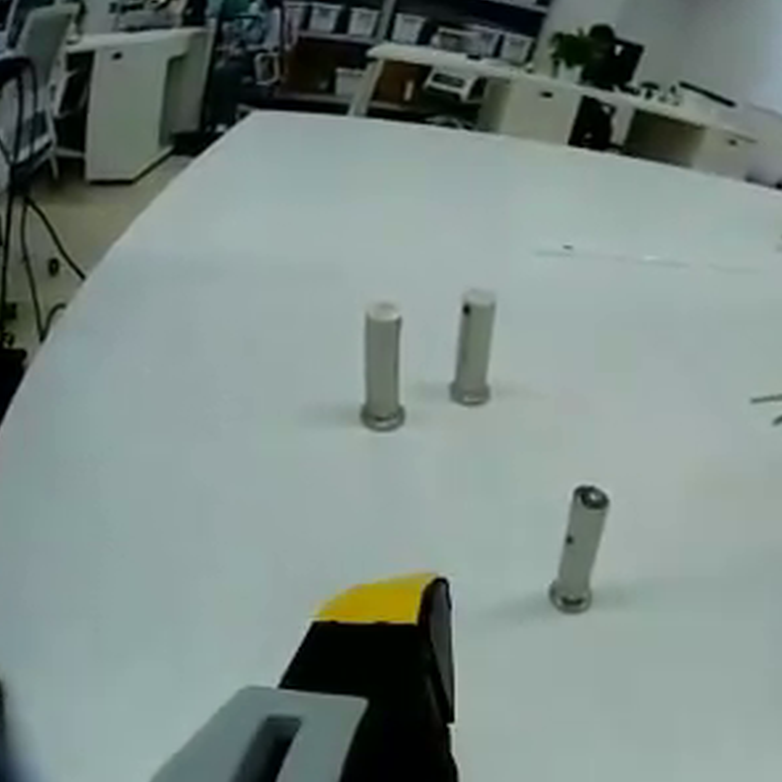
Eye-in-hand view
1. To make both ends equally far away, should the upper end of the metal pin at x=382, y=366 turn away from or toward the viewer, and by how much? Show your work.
Ends: upper x=384, y=302; lower x=382, y=429
Axis, lower to upper (right, down, forward): [0.02, -0.82, -0.57]
Result: Turn it 33° away from the viewer.
